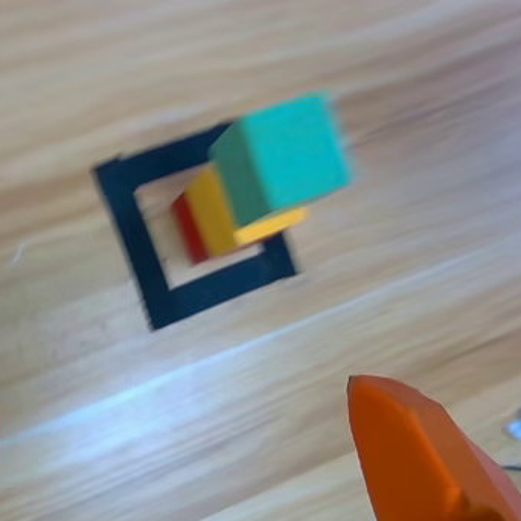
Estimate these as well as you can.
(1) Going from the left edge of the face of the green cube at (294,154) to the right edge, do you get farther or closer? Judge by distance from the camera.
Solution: Farther.
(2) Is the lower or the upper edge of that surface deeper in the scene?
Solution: The upper edge.
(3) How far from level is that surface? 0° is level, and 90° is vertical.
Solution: 2 degrees.
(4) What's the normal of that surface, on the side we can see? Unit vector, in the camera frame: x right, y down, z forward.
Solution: (0.38, -0.12, -0.92)
